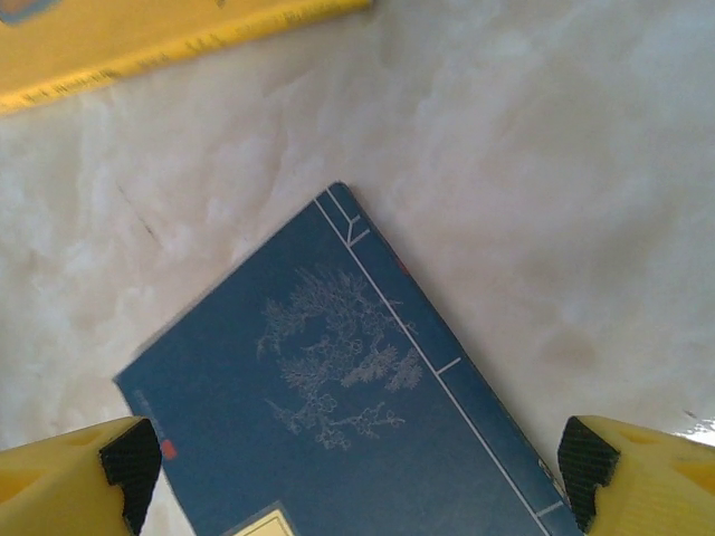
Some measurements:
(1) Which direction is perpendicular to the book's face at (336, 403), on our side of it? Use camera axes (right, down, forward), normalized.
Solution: [-0.34, 0.02, -0.94]
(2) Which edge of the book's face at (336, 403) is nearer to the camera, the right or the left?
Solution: right
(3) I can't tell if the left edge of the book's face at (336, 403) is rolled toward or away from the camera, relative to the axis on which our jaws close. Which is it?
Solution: away
